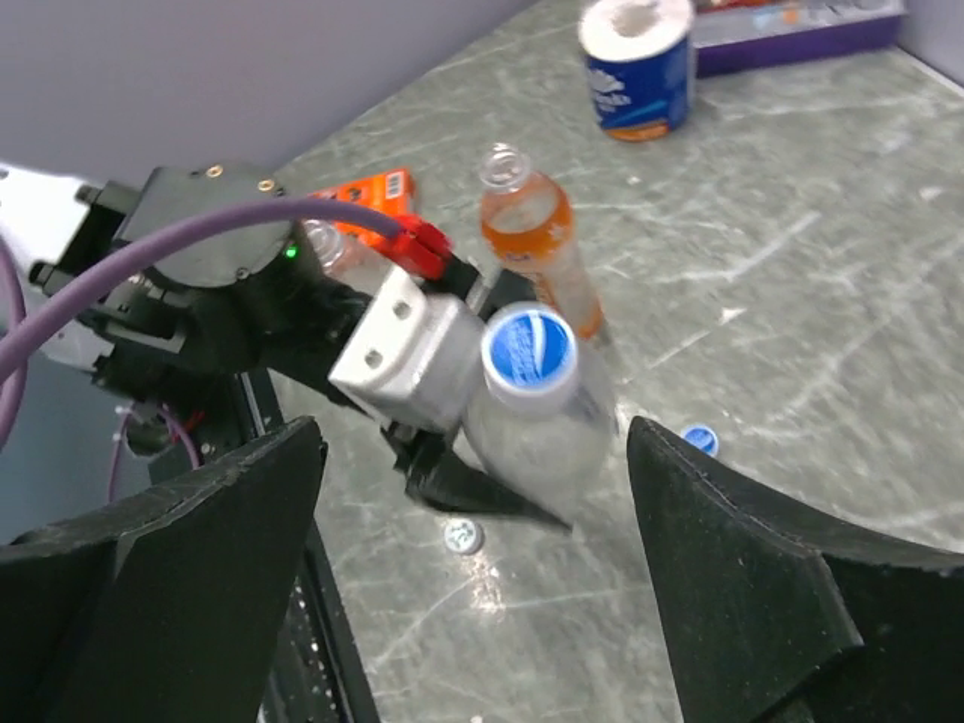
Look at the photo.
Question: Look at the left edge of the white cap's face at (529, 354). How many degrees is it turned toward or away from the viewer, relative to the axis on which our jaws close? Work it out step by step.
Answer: Normal (right, down, forward): (-0.07, -0.30, -0.95)
Line between the fingertips: (1.00, 0.00, -0.03)
Result: Away from the viewer by 2 degrees

